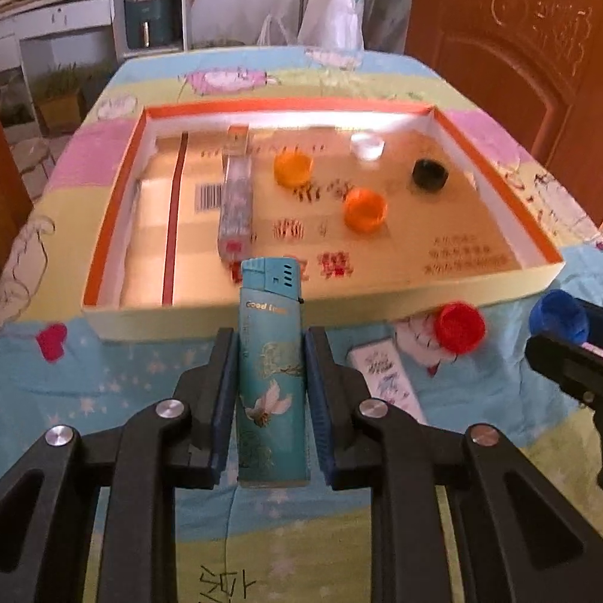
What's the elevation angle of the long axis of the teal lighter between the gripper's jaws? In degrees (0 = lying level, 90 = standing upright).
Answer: 11 degrees.
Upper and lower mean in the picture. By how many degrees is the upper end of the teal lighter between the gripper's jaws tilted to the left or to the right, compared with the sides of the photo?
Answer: 1 degree to the right.
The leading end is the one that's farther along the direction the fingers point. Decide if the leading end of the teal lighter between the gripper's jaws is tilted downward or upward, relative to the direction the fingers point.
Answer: Upward.
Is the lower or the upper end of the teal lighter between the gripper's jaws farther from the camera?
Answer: The upper end.
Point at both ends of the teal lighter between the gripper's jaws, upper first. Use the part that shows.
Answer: (273,257) and (270,487)
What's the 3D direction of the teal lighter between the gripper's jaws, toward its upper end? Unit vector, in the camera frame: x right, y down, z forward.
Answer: [-0.02, -0.92, 0.39]
